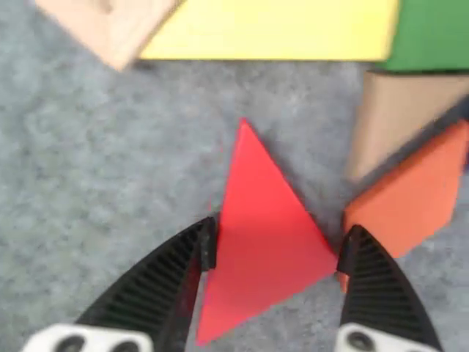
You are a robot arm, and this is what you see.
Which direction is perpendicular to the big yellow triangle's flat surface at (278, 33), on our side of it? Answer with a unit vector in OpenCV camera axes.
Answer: x=0.02, y=0.45, z=-0.89
